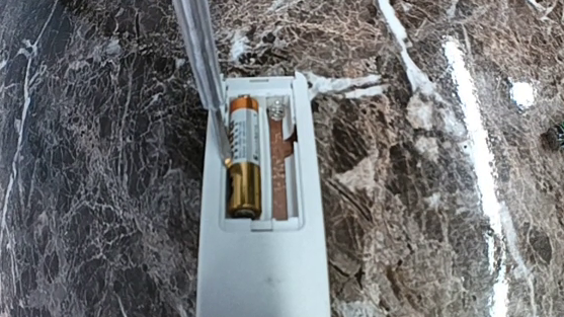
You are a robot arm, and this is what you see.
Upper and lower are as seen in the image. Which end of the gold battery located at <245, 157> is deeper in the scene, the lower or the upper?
the upper end

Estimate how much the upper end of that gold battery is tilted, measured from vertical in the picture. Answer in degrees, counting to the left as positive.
1

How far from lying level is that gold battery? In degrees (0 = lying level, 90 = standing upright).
20 degrees

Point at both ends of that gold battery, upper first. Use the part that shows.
<244, 96> and <247, 218>

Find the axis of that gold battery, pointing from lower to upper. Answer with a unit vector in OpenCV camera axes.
[-0.08, -0.84, 0.54]

